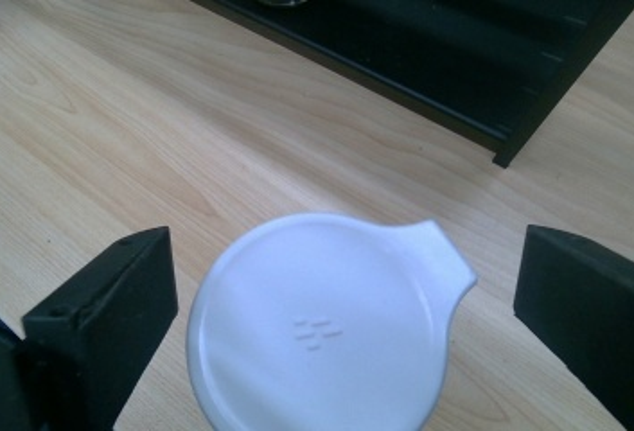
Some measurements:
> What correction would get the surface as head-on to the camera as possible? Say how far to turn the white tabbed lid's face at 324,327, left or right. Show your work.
Normal (right, down, forward): [-0.03, -0.42, -0.91]
Result: turn it right by 1 degree
